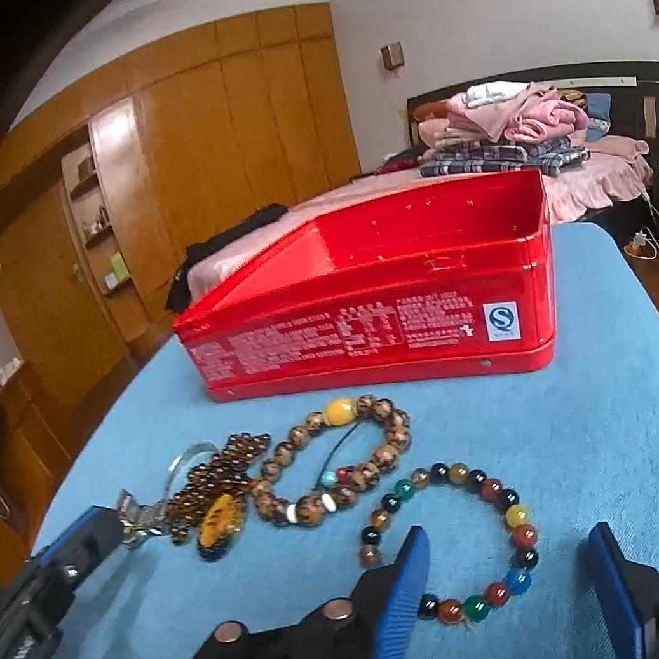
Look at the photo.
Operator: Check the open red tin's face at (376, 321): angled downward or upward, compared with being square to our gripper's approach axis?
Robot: downward
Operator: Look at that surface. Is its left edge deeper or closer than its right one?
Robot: deeper
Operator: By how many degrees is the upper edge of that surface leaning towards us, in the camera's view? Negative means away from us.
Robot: 31
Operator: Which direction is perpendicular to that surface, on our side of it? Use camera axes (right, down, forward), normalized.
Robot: [-0.41, 0.51, -0.75]
